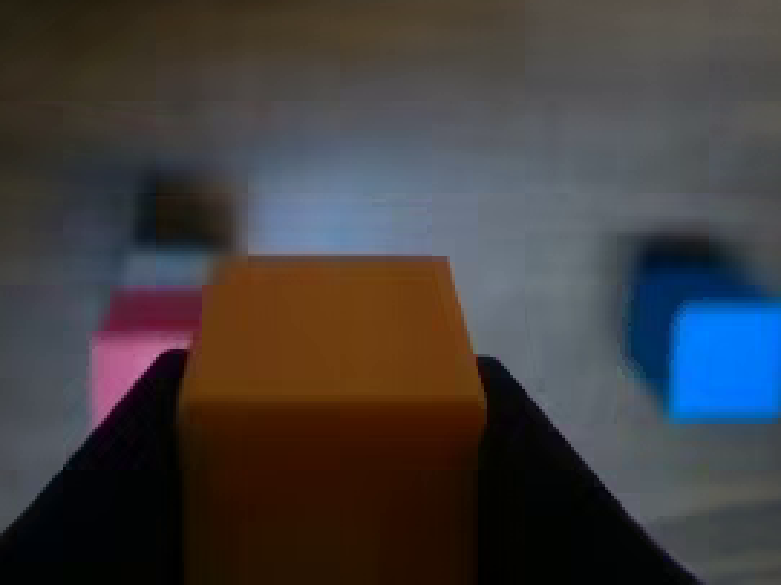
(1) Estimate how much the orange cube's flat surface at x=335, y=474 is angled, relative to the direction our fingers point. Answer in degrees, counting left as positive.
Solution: -3
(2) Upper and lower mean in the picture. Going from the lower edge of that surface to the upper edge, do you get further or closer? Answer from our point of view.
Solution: Closer
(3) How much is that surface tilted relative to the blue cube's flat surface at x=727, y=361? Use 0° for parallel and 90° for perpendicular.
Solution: 2°
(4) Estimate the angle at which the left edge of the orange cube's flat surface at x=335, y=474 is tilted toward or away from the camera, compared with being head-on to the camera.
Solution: 0°
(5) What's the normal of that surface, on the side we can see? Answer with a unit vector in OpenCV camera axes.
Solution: [0.06, 0.34, -0.94]
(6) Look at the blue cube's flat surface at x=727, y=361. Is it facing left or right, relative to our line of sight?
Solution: Right
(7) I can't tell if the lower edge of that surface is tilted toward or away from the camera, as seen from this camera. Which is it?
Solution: Away
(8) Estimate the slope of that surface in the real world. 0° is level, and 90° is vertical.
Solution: 3°
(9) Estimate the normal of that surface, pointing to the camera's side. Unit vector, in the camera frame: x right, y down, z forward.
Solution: [0.08, 0.36, -0.93]
